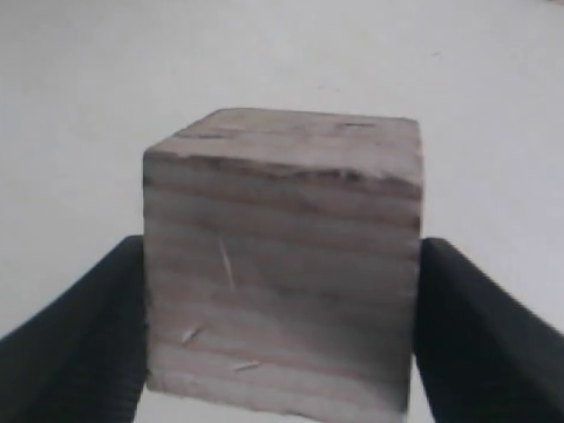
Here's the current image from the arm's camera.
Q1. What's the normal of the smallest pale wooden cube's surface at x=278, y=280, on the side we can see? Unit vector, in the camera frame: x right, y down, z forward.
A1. x=-0.14, y=0.31, z=-0.94

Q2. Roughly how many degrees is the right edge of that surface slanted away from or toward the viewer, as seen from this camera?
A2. toward by 9 deg

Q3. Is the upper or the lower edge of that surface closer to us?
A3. upper

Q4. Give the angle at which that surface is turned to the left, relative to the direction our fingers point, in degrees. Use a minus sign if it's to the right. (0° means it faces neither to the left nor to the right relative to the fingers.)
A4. 9

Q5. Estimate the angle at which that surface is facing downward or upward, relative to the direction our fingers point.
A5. up by 11 deg

